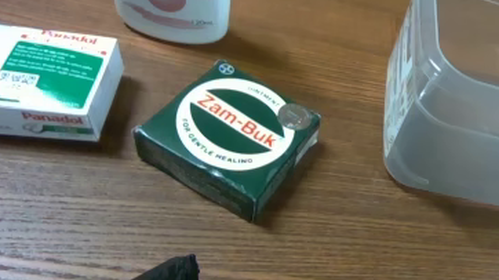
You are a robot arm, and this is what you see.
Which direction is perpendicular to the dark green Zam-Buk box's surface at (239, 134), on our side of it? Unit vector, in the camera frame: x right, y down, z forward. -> x=0.09, y=-0.54, z=-0.84
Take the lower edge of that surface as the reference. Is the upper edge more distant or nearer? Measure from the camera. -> More distant
